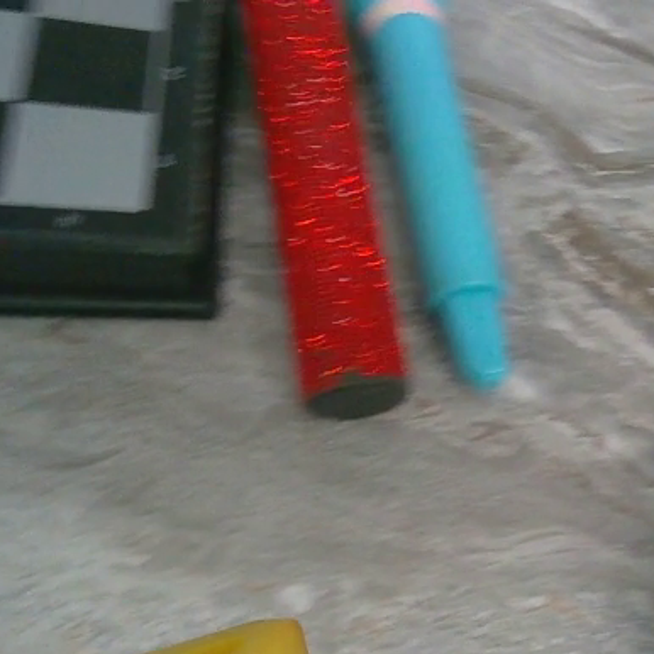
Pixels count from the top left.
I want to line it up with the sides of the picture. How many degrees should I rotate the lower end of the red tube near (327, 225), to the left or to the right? turn it to the left by 10 degrees
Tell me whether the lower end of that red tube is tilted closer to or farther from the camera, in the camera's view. closer to the camera
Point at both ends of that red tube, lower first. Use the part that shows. (360, 416) and (289, 0)
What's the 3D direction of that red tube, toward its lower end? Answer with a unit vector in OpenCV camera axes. x=0.13, y=0.90, z=-0.42
